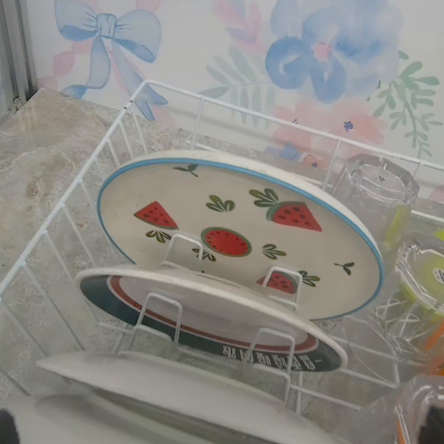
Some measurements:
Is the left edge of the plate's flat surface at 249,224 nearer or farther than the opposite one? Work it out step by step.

Normal (right, down, forward): (-0.23, 0.74, -0.63)
Result: Farther

